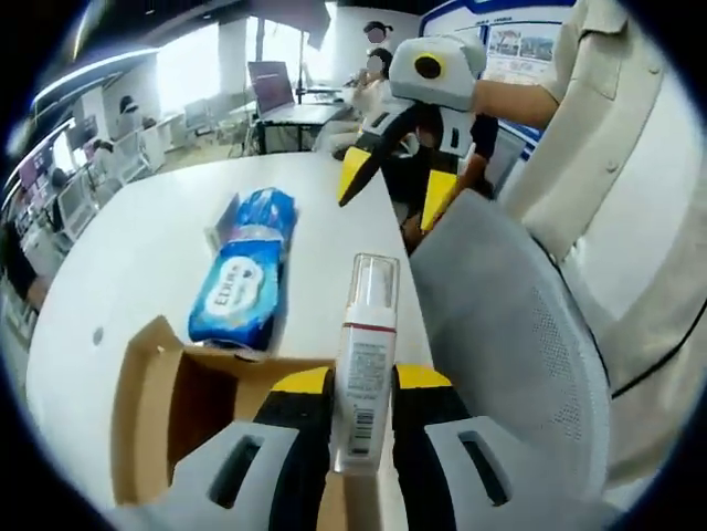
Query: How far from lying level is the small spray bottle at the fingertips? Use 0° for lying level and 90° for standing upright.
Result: 13 degrees
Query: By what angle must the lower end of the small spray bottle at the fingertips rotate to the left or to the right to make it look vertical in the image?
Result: turn it 6 degrees right
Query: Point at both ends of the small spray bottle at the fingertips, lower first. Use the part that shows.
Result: (352, 475) and (375, 255)
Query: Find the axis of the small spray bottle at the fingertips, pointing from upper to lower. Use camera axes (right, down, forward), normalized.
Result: (-0.12, 0.86, -0.49)
